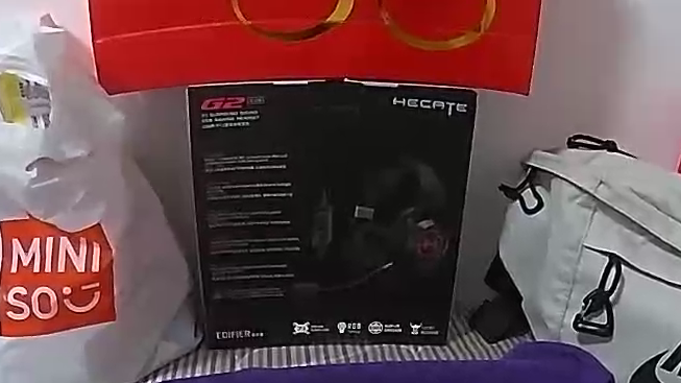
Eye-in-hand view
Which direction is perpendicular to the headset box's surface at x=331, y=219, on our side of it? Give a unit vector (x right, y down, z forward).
[0.10, 0.26, -0.96]
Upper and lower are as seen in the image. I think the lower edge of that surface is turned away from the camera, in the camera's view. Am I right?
yes
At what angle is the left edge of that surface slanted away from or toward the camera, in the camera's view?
6° toward the camera
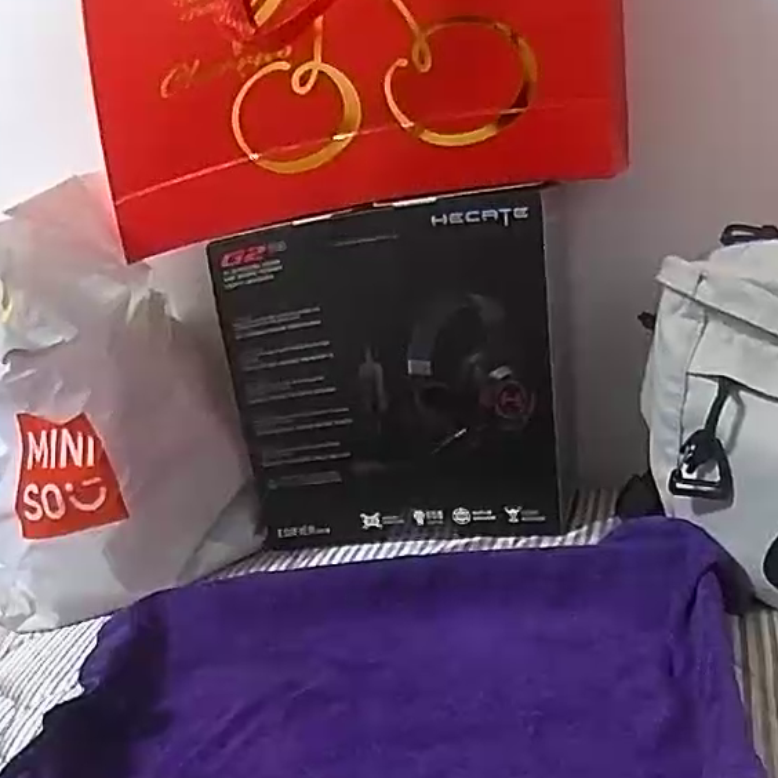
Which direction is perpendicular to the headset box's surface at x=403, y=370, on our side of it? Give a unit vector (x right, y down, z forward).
[-0.28, 0.30, -0.91]
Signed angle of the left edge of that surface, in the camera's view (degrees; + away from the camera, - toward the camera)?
16
